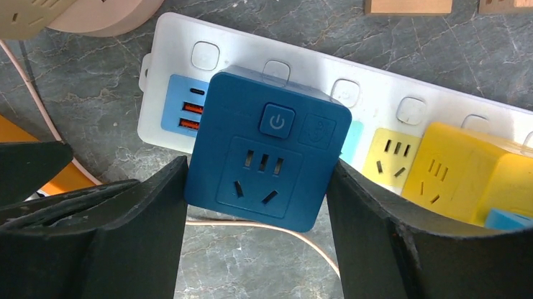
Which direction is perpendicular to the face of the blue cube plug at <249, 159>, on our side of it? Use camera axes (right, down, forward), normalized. (0.02, 0.27, -0.96)
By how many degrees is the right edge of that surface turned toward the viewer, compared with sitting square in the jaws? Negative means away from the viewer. -1
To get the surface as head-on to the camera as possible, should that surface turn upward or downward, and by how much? Turn it up by 18°
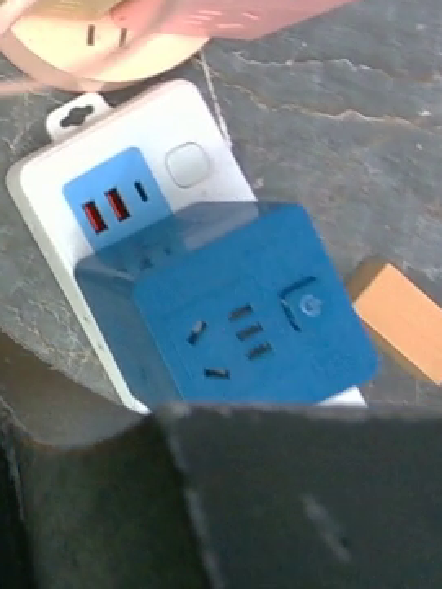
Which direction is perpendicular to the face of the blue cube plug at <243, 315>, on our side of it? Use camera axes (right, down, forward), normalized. (0.45, 0.10, -0.89)
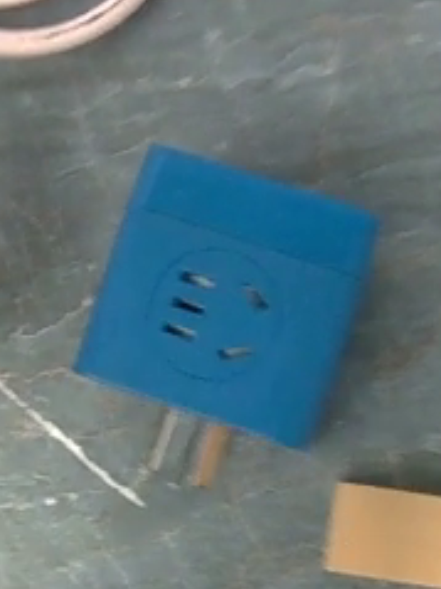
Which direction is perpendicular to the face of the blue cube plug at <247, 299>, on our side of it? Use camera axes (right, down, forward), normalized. (-0.12, -0.16, -0.98)
